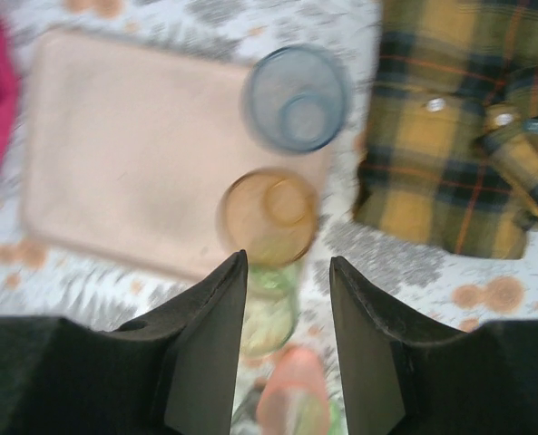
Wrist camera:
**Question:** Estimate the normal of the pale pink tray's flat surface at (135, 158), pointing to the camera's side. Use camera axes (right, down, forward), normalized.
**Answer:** [-0.17, 0.15, -0.97]

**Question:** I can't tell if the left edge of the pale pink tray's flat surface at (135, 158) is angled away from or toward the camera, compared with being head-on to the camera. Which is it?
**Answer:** Away.

